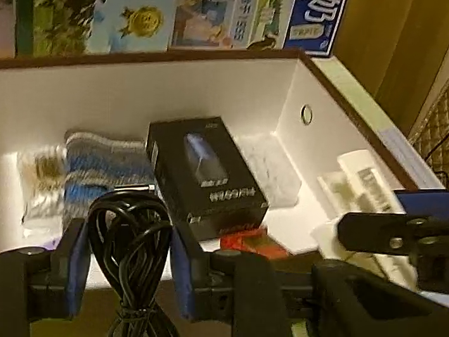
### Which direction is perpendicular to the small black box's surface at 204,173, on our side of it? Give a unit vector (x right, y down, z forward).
[0.20, -0.71, -0.68]

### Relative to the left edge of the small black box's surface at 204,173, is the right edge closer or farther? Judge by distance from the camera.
Farther.

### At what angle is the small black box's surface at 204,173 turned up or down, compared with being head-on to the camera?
45° up.

